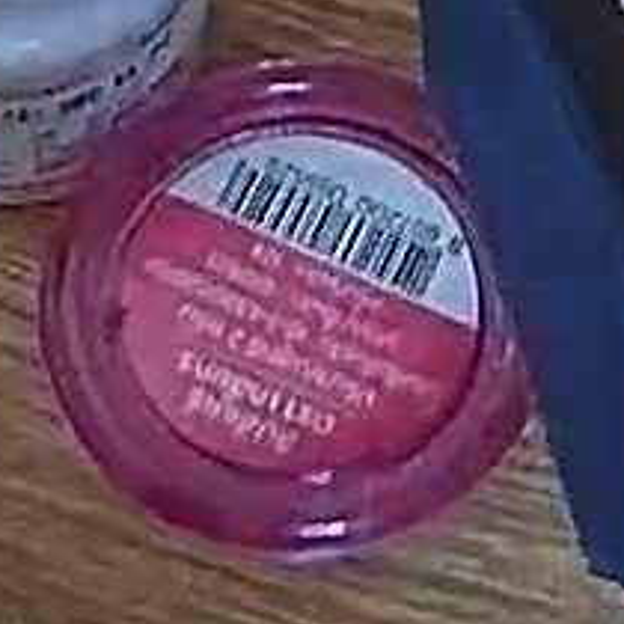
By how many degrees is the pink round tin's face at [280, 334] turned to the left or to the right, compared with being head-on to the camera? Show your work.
Normal (right, down, forward): [0.07, -0.21, -0.98]
Result: 3° to the right

